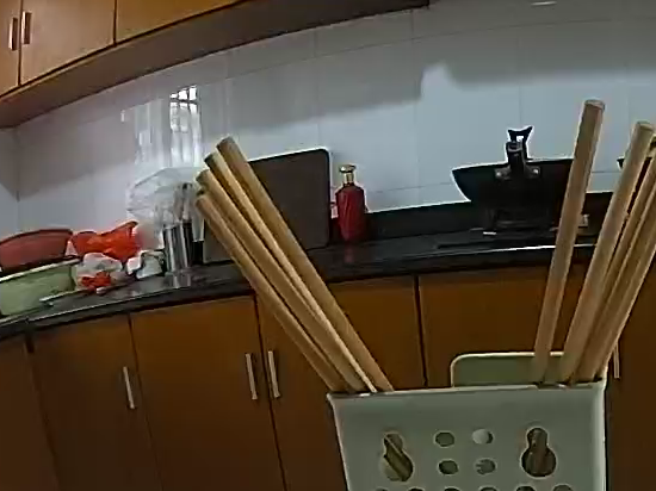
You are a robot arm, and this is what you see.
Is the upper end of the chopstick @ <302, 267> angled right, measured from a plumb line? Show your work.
Ends: upper <221, 140>; lower <387, 393>
Axis, lower to upper (right, down, forward): [-0.54, -0.83, -0.16]
Up: [-0.11, -0.99, -0.03]
Result: No.
